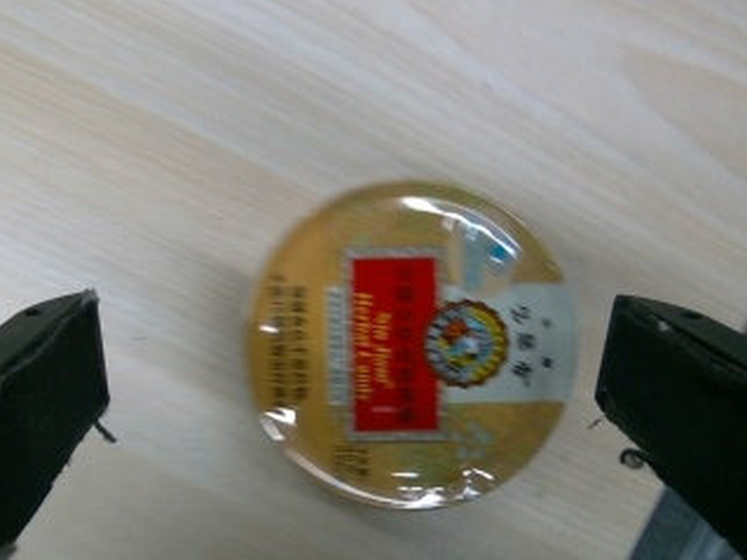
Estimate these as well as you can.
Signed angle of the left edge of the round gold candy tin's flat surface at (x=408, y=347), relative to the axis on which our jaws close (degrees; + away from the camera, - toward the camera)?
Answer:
1
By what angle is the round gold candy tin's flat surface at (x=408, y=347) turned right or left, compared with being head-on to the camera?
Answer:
11 degrees right
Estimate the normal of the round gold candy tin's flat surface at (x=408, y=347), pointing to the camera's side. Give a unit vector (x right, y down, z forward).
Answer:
x=0.12, y=0.03, z=-0.99
